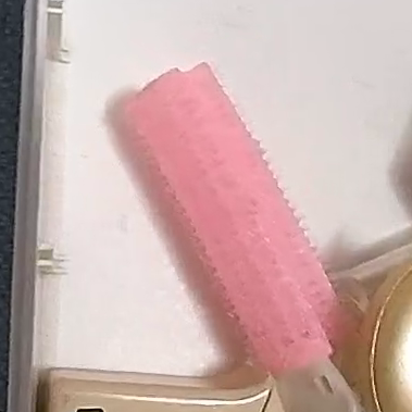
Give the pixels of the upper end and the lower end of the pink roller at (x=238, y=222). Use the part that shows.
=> (x=158, y=77) and (x=310, y=370)
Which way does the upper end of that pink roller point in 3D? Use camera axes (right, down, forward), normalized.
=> x=-0.47, y=-0.88, z=0.06
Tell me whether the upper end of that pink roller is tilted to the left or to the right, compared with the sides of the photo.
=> to the left
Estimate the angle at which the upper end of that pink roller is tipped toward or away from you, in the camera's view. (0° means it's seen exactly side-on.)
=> 1° away from me
